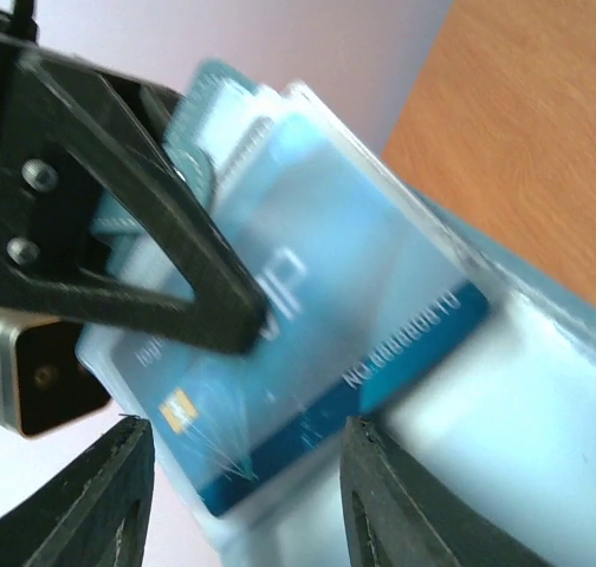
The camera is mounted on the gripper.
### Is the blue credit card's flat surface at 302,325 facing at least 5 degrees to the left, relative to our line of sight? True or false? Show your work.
Normal (right, down, forward): x=-0.47, y=0.11, z=-0.88
Result: true

